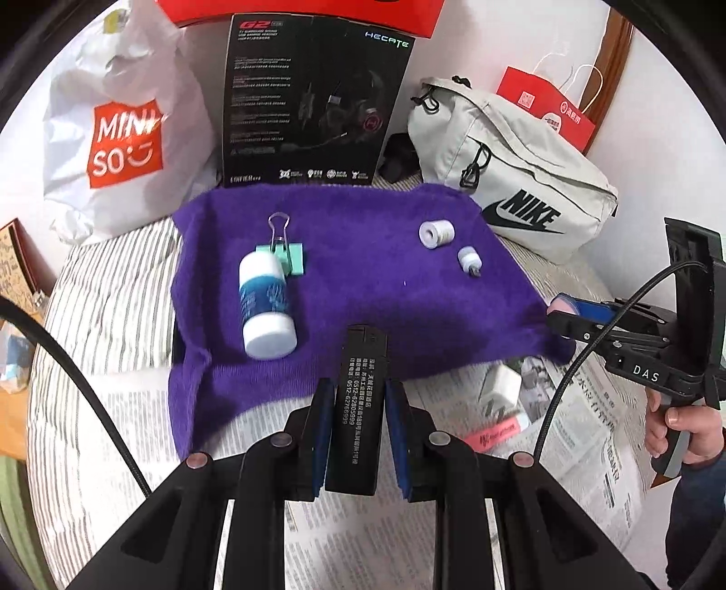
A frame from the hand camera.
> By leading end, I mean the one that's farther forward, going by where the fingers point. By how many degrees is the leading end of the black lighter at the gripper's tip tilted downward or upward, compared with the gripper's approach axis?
up by 44 deg
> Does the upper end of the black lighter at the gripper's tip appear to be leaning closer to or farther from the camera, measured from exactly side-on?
farther
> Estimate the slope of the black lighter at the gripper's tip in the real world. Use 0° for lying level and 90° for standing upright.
7 deg
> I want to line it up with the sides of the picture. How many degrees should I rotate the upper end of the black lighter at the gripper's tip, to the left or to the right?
turn it left by 8 deg
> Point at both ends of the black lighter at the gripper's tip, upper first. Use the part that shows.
(370, 326) and (348, 494)
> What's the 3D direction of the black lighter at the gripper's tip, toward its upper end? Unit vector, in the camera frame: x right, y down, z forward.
x=0.12, y=-0.82, z=0.57
